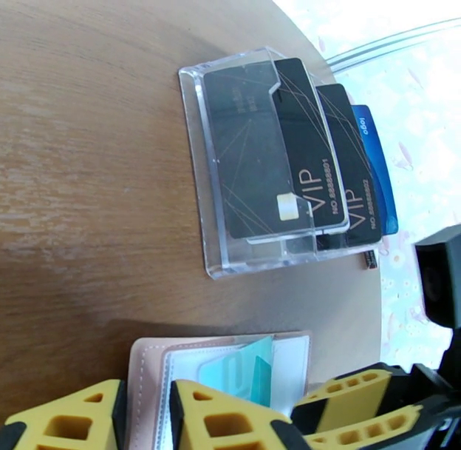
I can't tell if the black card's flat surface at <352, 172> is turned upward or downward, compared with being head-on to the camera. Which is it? Up
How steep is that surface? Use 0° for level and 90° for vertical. 53 degrees
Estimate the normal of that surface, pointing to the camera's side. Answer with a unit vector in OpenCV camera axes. (0.01, -0.13, -0.99)
